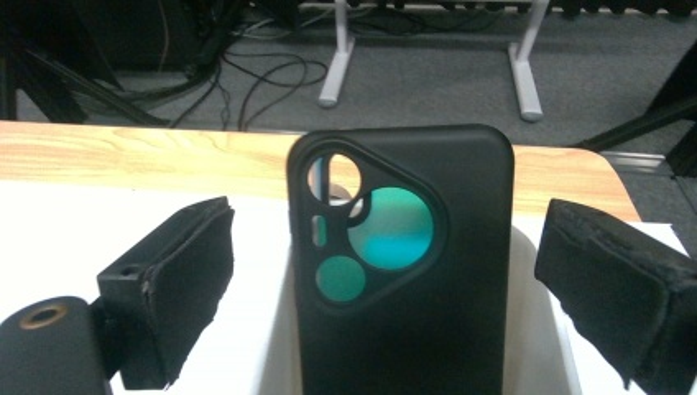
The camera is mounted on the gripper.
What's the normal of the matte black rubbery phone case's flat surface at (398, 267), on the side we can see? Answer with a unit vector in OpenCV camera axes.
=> (-0.02, 0.15, -0.99)
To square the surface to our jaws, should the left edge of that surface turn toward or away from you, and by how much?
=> Turn it toward me by 1°
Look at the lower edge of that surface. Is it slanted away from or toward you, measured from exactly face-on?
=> Away
